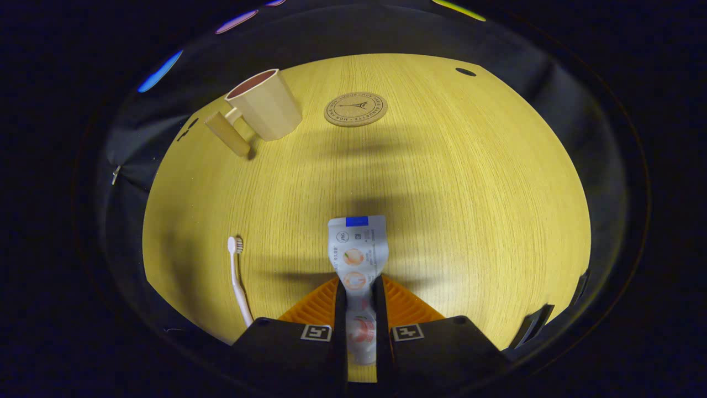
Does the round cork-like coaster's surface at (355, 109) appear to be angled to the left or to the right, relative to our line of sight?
left

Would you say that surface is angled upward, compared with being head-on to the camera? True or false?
true

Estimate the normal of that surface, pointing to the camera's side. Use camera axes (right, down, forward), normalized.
(-0.17, -0.32, -0.93)

